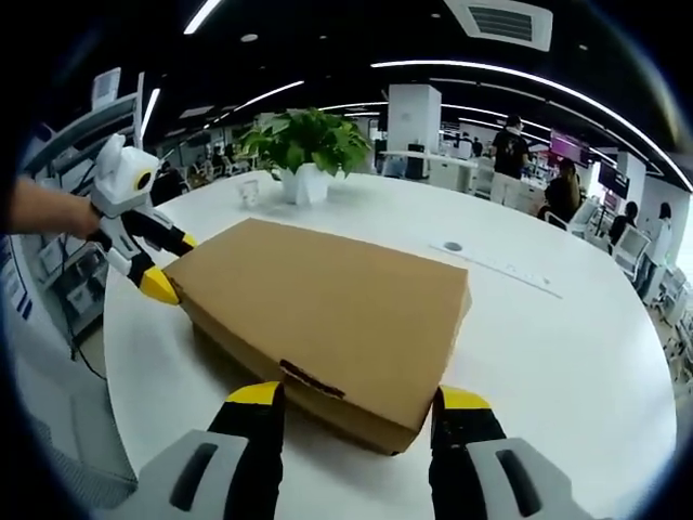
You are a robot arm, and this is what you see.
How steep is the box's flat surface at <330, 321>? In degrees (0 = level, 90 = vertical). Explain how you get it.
Normal (right, down, forward): x=-0.04, y=-0.85, z=-0.52
Up: x=-0.02, y=-0.86, z=-0.50
Result: 2°

